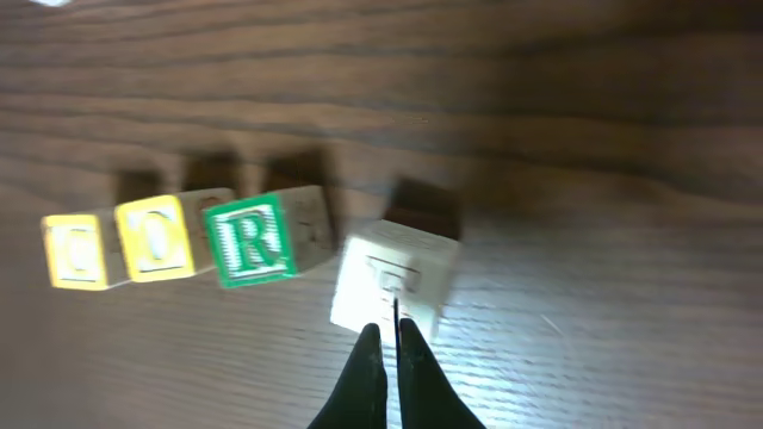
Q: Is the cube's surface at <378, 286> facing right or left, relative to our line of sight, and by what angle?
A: left by 18 degrees
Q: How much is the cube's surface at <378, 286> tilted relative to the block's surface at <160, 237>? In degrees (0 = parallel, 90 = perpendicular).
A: 1 degree
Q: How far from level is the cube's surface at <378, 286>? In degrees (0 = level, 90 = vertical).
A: 1 degree
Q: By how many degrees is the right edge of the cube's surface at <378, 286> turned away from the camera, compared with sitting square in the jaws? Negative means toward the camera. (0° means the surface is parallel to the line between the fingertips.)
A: -17
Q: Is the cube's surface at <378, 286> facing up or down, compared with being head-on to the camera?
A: down
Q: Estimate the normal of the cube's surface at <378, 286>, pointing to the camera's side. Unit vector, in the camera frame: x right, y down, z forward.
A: (-0.29, 0.11, -0.95)
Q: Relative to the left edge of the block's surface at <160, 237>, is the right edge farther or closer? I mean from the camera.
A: closer
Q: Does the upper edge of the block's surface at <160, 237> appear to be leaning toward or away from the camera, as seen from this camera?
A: toward
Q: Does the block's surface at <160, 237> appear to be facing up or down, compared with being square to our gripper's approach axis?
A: up
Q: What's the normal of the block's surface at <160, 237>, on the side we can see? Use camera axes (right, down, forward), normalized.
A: (-0.30, 0.11, -0.95)
